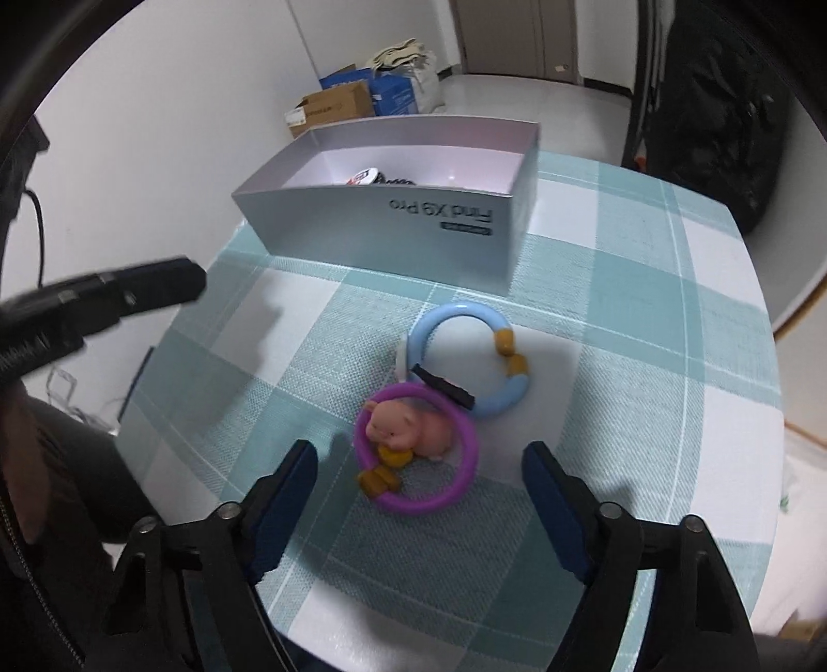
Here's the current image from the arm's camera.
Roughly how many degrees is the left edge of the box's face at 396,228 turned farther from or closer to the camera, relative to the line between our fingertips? farther from the camera by 23 degrees
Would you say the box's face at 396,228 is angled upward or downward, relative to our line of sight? downward
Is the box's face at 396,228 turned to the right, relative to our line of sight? no
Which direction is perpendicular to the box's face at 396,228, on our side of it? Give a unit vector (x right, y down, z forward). (-0.40, 0.81, -0.43)
